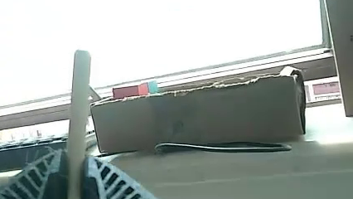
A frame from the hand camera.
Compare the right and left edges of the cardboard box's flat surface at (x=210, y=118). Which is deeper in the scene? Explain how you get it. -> Normal (right, down, forward): x=-0.22, y=0.26, z=-0.94
Result: Left.
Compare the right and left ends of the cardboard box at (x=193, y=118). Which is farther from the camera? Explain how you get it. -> Ends: right (x=307, y=104); left (x=93, y=130)
Axis, left to right (right, down, forward): x=0.95, y=-0.15, z=-0.26
Result: Left.
